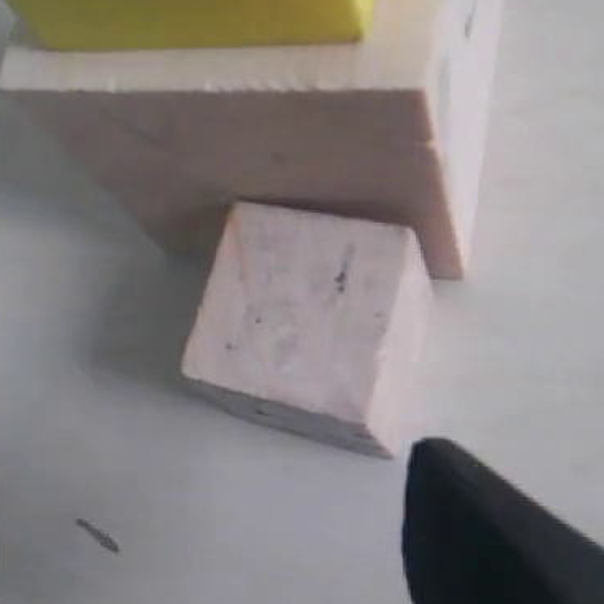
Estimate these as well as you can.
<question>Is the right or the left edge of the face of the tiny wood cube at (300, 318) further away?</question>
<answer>The left edge</answer>
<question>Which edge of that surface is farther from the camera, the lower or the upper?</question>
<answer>The upper edge</answer>
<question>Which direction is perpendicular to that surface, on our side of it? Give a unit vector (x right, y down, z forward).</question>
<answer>x=-0.24, y=-0.30, z=-0.92</answer>
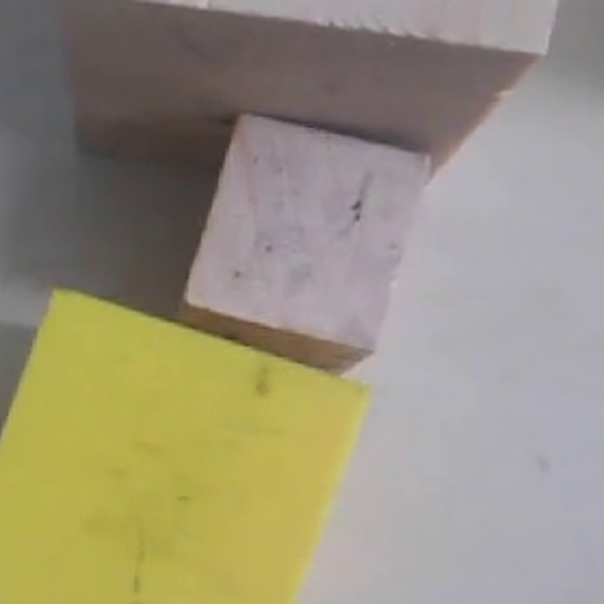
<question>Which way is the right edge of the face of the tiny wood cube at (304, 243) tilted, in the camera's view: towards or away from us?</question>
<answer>Away from us</answer>
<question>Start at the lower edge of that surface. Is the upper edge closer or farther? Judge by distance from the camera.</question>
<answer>Farther</answer>
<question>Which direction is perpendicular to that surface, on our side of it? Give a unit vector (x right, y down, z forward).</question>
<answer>x=0.14, y=-0.17, z=-0.98</answer>
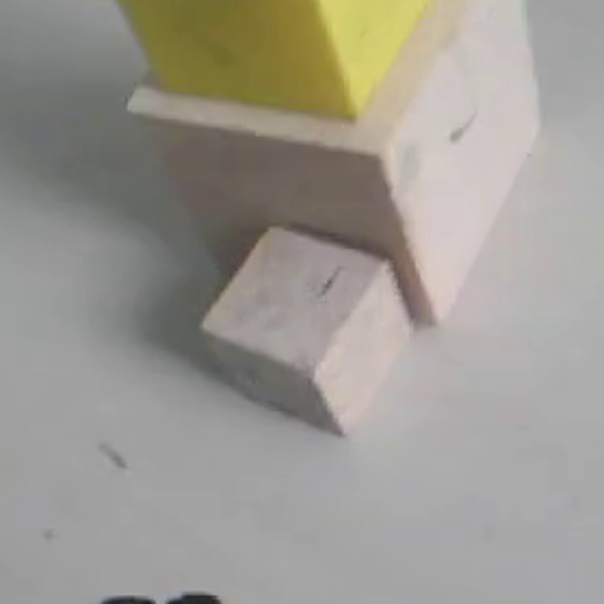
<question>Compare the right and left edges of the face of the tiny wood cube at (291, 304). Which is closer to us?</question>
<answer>The right edge</answer>
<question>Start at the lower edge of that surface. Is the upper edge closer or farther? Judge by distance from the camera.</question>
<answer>Farther</answer>
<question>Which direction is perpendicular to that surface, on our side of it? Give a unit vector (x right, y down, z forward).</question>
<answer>x=-0.27, y=-0.55, z=-0.79</answer>
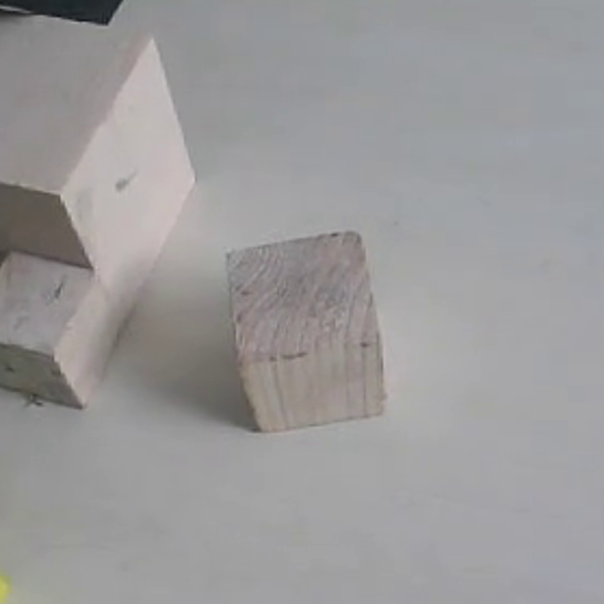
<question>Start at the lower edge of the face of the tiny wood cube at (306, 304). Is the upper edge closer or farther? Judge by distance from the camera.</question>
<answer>Farther</answer>
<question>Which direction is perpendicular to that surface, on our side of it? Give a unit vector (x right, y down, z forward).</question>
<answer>x=-0.13, y=-0.58, z=-0.80</answer>
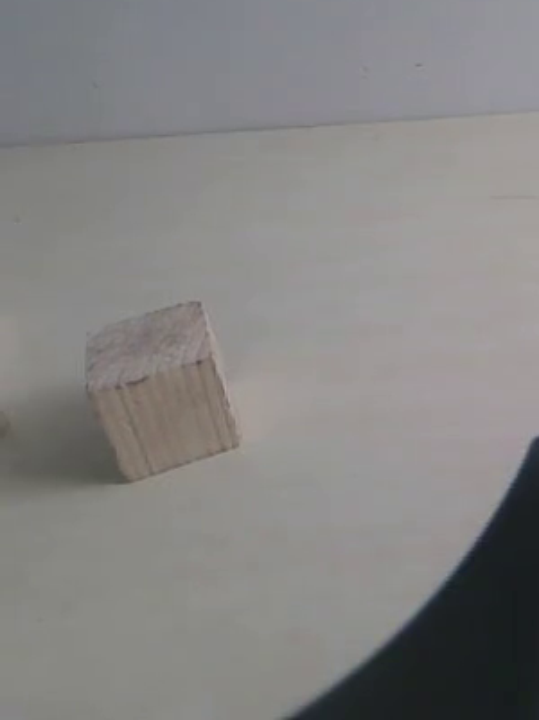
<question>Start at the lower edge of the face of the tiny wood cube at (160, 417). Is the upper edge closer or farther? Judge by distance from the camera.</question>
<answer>Closer</answer>
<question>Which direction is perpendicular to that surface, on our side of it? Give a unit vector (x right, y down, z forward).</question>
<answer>x=0.13, y=0.56, z=-0.82</answer>
